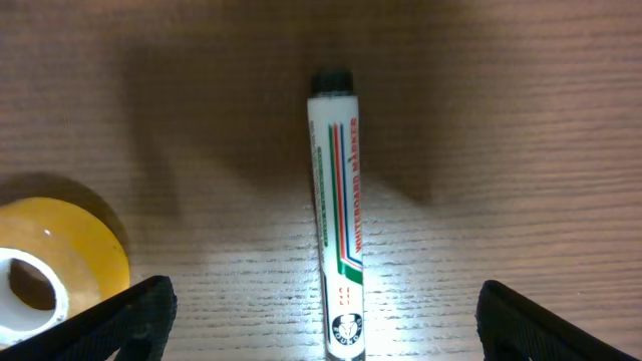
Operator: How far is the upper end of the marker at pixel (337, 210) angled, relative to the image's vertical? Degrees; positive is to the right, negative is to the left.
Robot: -3
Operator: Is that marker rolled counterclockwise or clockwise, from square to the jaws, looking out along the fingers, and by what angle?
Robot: CCW by 4 degrees
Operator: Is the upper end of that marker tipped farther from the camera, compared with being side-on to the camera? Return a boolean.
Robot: false
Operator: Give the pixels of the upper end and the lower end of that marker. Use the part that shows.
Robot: (330, 70) and (344, 360)
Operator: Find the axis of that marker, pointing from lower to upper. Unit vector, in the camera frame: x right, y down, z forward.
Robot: [-0.06, -0.97, -0.23]
